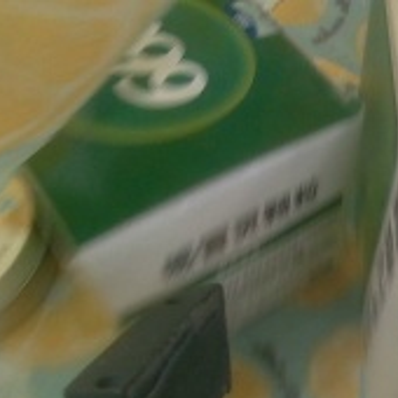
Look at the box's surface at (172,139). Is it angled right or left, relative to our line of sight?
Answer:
Left
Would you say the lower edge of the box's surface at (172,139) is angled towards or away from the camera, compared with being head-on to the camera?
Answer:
Towards the camera
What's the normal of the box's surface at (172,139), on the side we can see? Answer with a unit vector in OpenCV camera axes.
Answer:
[-0.13, -0.59, -0.80]
